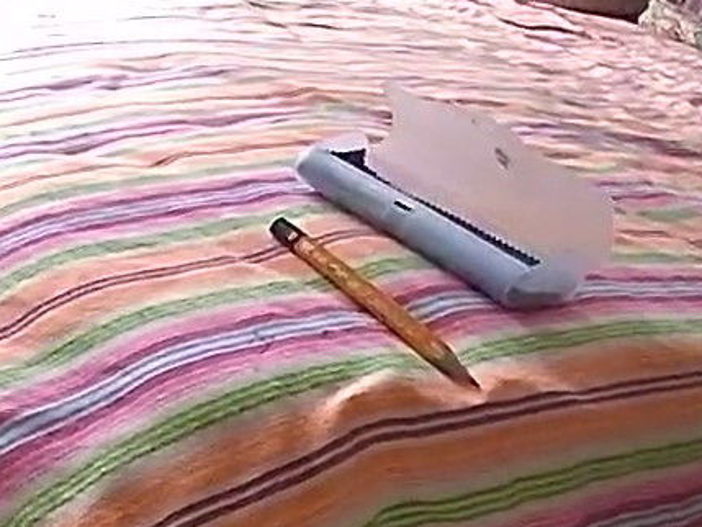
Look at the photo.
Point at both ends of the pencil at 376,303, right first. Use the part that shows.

477,388 and 272,223

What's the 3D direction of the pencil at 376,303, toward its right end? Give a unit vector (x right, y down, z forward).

(0.57, 0.45, -0.69)

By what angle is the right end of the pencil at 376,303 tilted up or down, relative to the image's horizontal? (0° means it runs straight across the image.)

39° down

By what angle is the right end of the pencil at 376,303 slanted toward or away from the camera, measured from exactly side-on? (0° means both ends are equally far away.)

42° toward

